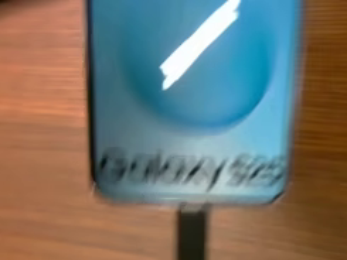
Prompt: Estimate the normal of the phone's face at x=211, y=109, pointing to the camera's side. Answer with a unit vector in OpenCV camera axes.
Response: x=-0.27, y=0.22, z=-0.94

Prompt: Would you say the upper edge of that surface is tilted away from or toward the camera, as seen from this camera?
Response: Toward

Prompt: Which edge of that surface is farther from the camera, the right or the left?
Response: The left edge

